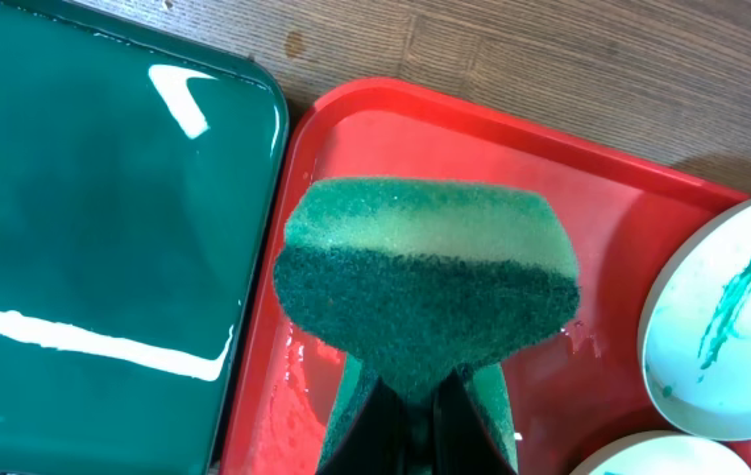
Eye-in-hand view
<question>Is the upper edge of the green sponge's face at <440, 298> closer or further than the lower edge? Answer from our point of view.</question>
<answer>Closer.</answer>
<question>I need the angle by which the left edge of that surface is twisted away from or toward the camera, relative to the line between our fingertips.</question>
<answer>0°.</answer>
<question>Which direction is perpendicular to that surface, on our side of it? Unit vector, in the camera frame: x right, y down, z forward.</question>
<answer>[-0.10, 0.24, -0.97]</answer>
